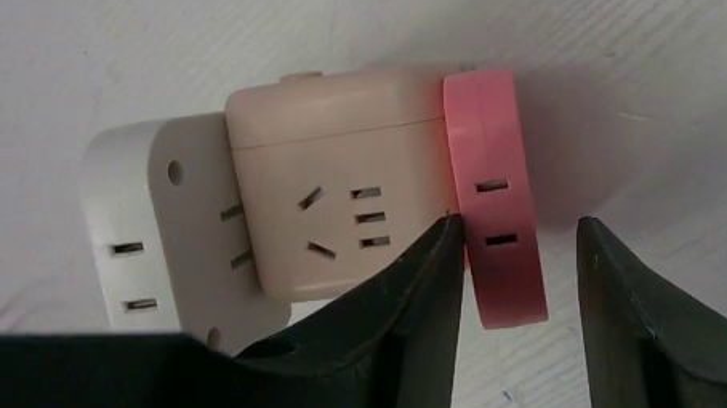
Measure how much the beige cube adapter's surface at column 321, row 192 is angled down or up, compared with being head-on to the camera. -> down by 15°
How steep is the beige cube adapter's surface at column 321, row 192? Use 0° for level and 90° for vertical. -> 10°
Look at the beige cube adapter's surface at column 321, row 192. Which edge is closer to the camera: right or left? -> right
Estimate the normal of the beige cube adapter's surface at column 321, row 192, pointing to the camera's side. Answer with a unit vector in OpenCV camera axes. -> [-0.37, 0.26, -0.89]
